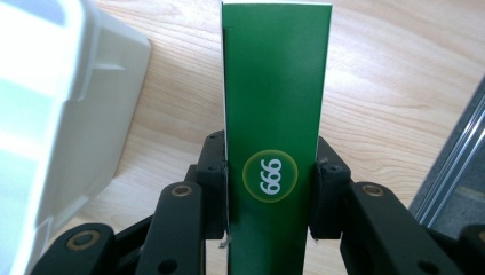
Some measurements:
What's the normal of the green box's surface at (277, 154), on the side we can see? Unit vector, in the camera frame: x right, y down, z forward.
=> [-0.01, 0.27, -0.96]
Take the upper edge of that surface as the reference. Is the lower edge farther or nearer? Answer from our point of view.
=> farther
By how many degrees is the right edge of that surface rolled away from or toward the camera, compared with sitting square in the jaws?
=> 1° toward the camera
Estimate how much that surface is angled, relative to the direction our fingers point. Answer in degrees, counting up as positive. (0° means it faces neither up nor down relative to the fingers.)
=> 2
